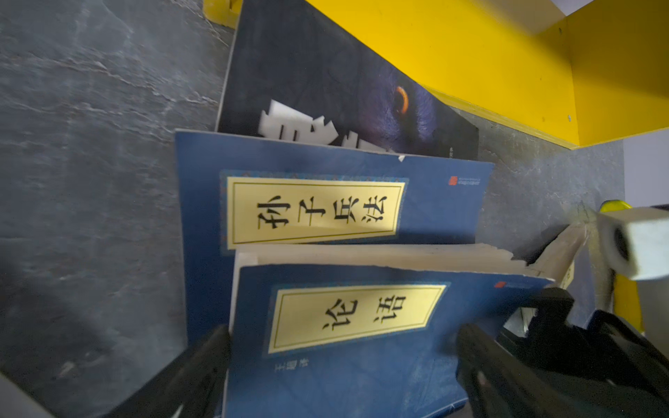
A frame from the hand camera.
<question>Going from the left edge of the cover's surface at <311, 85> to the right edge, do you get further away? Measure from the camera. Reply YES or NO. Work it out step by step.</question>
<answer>Normal (right, down, forward): x=0.55, y=0.08, z=-0.83
Result: YES</answer>
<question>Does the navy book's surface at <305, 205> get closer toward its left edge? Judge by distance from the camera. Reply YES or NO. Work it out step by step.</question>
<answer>Normal (right, down, forward): x=0.45, y=0.30, z=-0.84
Result: YES</answer>
